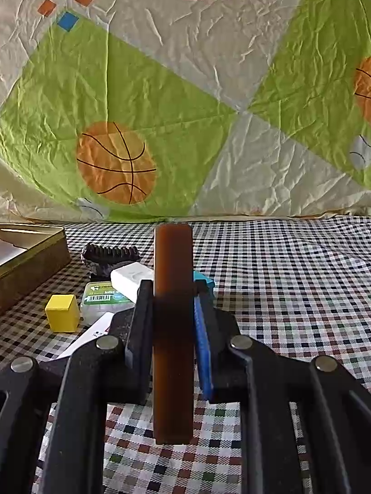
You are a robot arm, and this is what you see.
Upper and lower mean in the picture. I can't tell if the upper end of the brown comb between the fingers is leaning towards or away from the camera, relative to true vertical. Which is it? away
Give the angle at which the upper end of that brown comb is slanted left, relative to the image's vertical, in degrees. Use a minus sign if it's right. 1
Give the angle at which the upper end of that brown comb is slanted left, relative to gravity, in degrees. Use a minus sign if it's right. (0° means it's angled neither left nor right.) -4
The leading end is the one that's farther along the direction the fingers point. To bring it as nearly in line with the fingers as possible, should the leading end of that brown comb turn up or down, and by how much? turn it 52° down
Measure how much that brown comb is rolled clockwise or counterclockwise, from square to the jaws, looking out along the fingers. 1° counterclockwise
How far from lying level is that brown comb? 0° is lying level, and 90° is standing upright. 50°
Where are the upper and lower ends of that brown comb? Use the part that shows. [173, 224] and [175, 444]
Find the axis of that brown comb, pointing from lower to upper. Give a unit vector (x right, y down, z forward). (-0.03, -0.96, 0.29)
